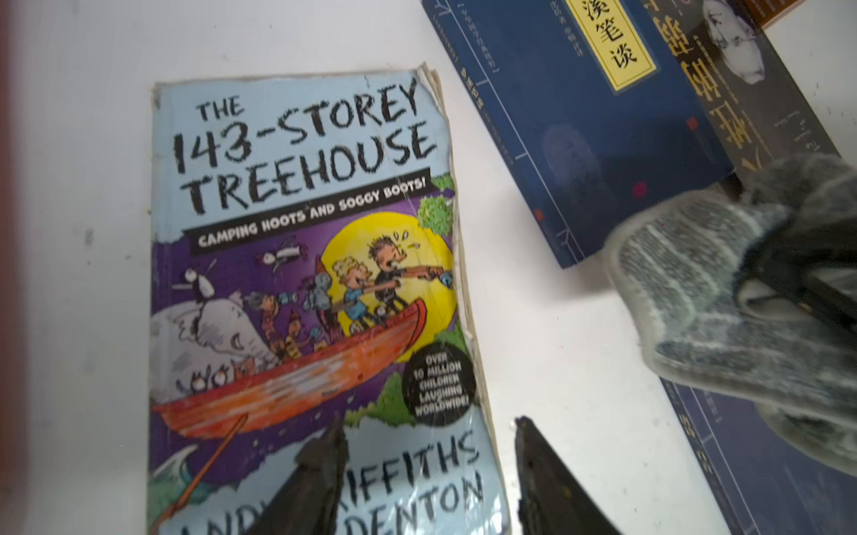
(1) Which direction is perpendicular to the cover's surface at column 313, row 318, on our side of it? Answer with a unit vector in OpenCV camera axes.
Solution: [0.15, -0.17, -0.97]
